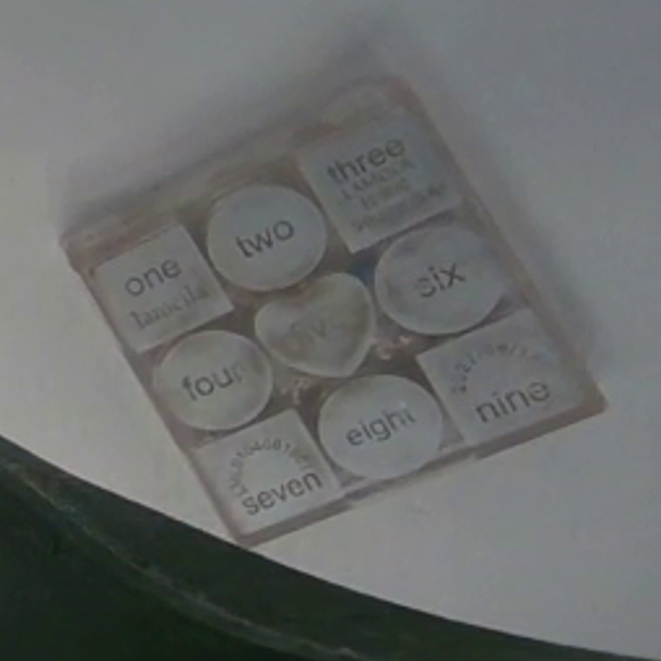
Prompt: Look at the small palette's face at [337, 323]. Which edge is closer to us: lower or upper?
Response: upper

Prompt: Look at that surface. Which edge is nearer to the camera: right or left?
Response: left

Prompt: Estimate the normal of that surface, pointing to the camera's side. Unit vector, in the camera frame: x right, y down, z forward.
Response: [0.24, 0.17, -0.96]

